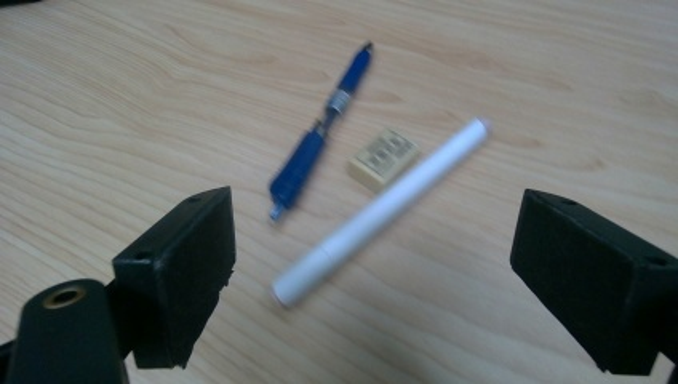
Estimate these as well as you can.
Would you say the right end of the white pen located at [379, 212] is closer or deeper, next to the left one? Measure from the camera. Deeper
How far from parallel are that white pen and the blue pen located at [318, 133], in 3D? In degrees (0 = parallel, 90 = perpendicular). 25 degrees
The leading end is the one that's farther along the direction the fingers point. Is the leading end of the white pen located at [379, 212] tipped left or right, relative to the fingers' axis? Right
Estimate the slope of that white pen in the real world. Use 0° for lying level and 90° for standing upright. 2 degrees
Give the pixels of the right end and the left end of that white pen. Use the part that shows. [485, 122] and [276, 299]
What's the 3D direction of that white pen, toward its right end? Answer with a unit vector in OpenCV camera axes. (0.73, -0.55, 0.41)
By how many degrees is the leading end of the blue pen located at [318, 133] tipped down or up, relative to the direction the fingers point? 39 degrees up
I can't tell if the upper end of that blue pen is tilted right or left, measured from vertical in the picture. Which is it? Right
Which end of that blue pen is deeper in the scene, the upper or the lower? Upper
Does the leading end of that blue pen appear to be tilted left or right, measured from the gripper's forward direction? Right
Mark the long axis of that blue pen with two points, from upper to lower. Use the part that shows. [372, 43] and [268, 218]
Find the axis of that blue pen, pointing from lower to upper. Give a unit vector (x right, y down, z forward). (0.38, -0.77, 0.51)
